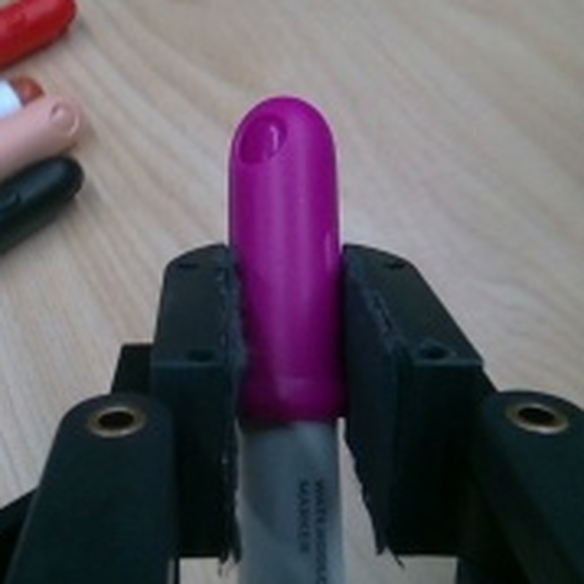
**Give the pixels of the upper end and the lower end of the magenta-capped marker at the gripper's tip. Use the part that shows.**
(282, 98) and (294, 419)

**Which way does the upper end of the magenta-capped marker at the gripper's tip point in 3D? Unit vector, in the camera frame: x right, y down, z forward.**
(-0.03, -0.97, 0.24)

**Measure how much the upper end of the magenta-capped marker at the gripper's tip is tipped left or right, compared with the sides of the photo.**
2° left

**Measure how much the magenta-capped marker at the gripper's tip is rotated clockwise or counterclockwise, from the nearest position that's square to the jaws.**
1° counterclockwise

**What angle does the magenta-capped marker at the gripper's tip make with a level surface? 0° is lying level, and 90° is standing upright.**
17°

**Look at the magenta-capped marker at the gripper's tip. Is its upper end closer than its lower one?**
no

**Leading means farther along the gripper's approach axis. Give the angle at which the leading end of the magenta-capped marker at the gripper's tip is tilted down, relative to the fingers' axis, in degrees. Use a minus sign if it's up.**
-55

